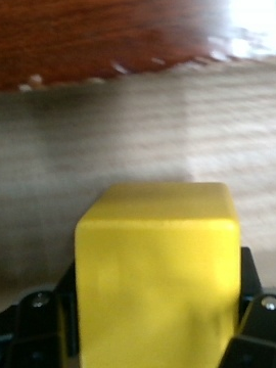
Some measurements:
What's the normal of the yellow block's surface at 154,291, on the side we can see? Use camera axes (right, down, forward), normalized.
x=-0.16, y=0.16, z=-0.97
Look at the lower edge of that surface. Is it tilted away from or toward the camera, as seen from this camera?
Away.
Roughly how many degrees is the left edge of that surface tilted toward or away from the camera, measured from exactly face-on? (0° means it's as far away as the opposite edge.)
7° away.
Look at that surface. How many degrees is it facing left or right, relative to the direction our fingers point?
2° left.
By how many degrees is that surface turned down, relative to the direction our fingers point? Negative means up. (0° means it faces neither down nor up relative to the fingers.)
-6
